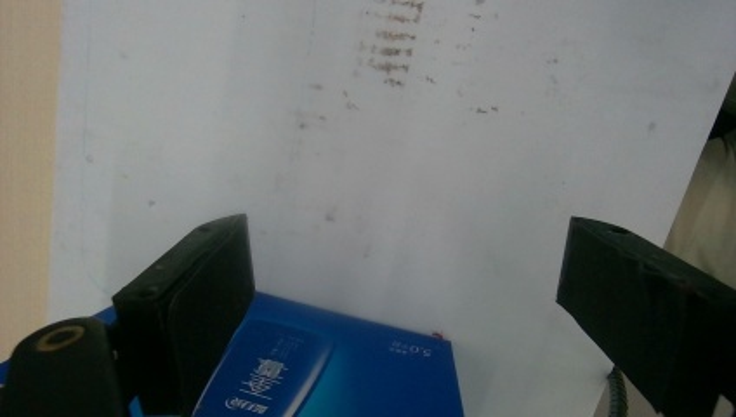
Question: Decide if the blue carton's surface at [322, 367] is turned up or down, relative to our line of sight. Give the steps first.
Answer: Normal (right, down, forward): (0.19, -0.95, -0.24)
Result: up

